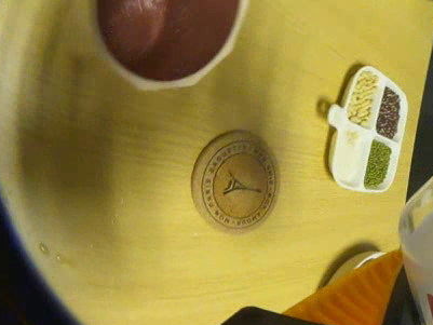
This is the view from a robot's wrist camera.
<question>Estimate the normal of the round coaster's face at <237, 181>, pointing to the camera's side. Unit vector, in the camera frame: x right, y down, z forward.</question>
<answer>x=0.58, y=0.12, z=-0.80</answer>
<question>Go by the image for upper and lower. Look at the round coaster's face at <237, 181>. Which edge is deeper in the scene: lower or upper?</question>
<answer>lower</answer>
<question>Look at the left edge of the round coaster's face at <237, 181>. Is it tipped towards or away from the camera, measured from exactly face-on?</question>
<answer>towards</answer>
